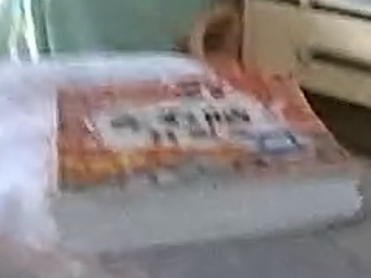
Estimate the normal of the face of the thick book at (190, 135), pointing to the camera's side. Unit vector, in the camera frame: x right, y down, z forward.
[-0.02, -0.93, -0.36]
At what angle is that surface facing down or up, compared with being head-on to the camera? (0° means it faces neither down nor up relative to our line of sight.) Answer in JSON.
{"direction": "up", "degrees": 69}
